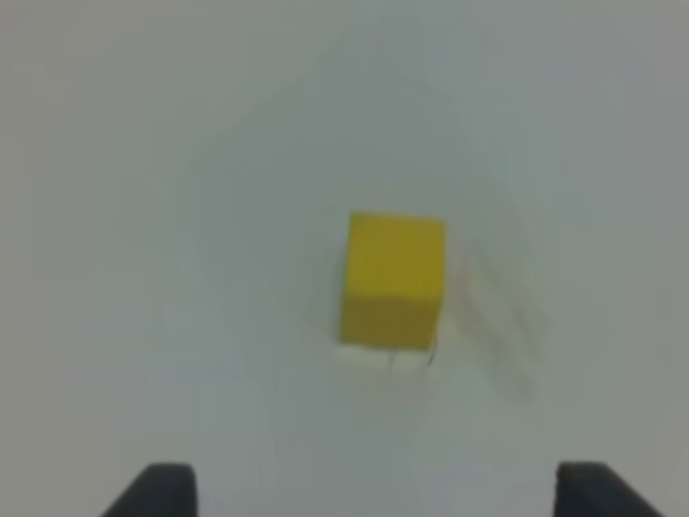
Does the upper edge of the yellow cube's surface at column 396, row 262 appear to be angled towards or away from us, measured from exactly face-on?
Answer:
away
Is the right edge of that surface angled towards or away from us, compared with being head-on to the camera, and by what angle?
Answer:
4 degrees away
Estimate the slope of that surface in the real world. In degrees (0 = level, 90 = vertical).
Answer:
3 degrees
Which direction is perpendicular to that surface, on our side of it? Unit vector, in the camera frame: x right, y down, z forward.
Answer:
x=0.02, y=-0.52, z=-0.86
